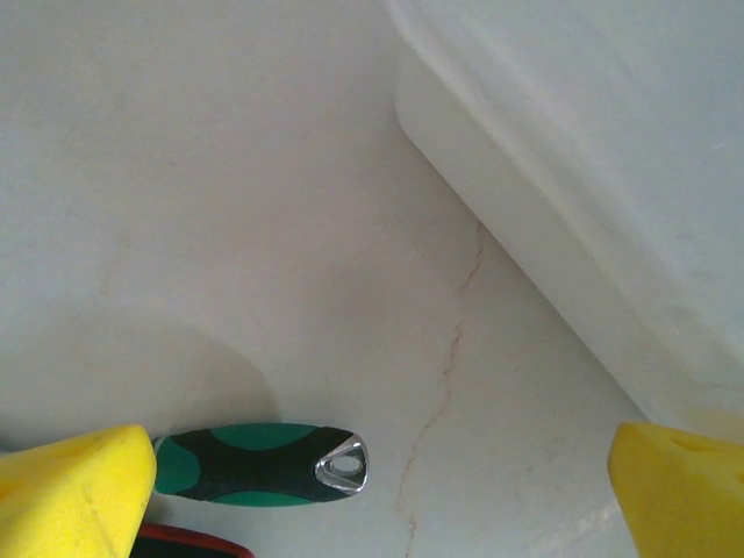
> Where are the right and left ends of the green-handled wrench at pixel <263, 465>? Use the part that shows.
<366, 463> and <151, 467>
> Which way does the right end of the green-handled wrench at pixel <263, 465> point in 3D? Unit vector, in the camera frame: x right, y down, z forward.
x=1.00, y=-0.01, z=0.04
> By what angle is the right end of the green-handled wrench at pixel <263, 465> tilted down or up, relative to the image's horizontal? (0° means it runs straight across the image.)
1° up
